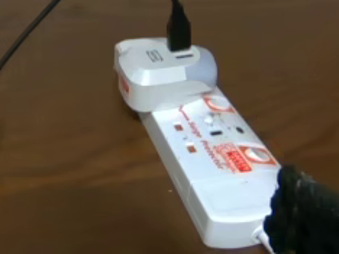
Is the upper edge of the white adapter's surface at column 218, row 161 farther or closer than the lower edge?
Farther.
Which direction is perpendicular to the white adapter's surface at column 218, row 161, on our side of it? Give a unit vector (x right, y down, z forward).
x=0.06, y=-0.75, z=-0.66
